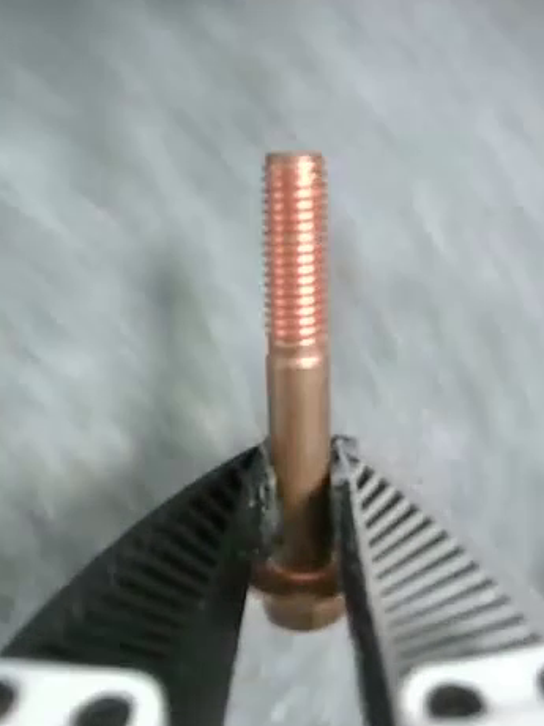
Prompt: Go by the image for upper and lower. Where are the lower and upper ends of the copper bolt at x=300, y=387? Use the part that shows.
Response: x=307, y=628 and x=293, y=153

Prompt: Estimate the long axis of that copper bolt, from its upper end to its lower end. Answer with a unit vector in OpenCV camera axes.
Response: (0.04, 0.97, 0.23)

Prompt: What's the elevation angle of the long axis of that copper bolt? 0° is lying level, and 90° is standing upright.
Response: 16°

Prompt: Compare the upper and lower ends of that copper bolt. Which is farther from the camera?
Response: lower

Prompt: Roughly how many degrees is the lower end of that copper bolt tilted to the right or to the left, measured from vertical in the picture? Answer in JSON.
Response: {"direction": "right", "degrees": 2}

